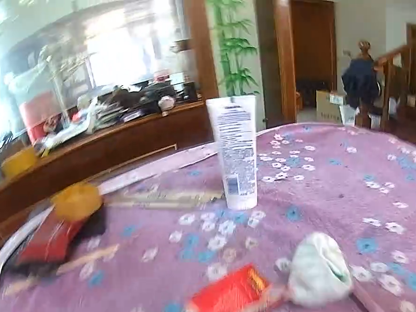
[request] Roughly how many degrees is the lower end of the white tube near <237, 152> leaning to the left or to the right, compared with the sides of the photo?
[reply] To the right by 6°.
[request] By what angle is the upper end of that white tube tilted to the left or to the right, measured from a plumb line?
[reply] 0°.
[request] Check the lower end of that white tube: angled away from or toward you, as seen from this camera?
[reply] Away from me.
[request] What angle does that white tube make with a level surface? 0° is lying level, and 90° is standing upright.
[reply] 84°.
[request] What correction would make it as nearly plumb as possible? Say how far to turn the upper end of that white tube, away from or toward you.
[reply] Turn it toward me by 6°.
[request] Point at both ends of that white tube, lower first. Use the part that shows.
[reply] <243, 209> and <231, 96>
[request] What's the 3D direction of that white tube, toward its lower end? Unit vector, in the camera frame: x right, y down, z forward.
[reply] (0.15, 0.96, 0.22)
